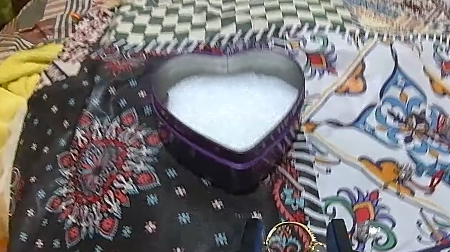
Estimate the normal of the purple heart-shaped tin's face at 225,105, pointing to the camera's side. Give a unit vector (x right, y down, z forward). [-0.05, -0.69, -0.72]
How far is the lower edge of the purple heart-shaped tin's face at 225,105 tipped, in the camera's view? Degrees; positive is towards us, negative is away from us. 47
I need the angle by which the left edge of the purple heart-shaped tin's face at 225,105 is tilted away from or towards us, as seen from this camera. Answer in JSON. {"direction": "away", "degrees": 3}
